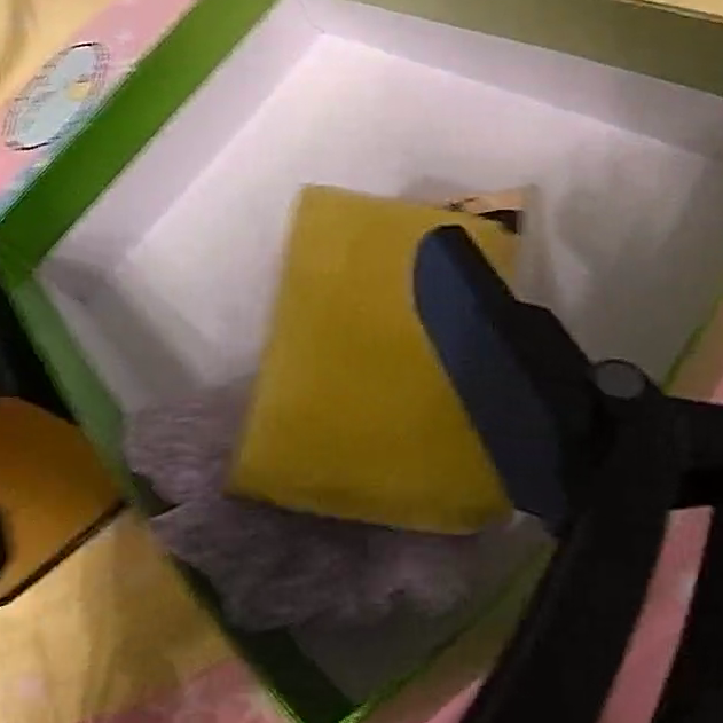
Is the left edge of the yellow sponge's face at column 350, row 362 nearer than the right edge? No.
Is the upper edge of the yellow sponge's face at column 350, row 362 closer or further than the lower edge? Further.
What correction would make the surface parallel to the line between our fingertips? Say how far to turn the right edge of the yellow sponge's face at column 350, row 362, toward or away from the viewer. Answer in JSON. {"turn": "away", "degrees": 20}
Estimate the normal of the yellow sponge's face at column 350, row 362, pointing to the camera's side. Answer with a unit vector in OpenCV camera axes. [-0.12, -0.37, -0.92]
